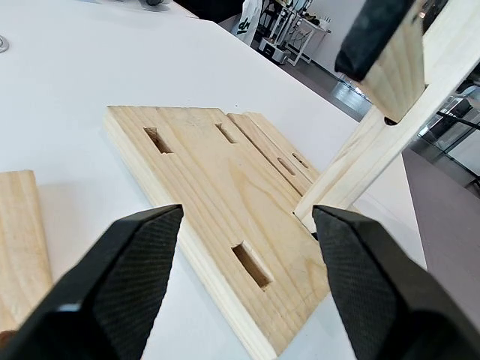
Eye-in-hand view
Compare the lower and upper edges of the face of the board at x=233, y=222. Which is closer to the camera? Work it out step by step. Normal (right, down, forward): (0.42, -0.68, -0.61)
Result: The lower edge
